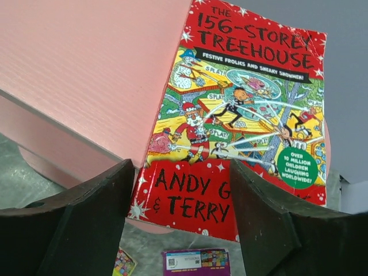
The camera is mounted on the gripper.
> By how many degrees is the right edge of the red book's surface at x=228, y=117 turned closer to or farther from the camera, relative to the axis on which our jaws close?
10 deg farther from the camera.
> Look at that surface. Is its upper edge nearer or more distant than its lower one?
More distant.
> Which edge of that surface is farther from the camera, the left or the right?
The right edge.
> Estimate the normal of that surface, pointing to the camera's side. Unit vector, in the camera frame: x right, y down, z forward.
[0.15, -0.31, -0.94]
